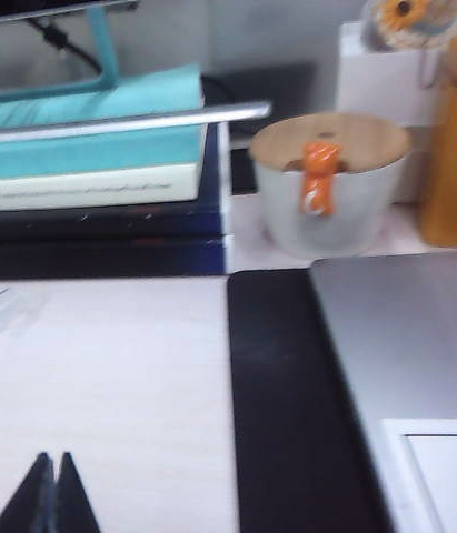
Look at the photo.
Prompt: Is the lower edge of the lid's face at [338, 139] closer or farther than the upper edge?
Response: Closer

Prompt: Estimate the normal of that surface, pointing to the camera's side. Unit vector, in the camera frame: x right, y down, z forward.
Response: [-0.02, -0.78, -0.63]

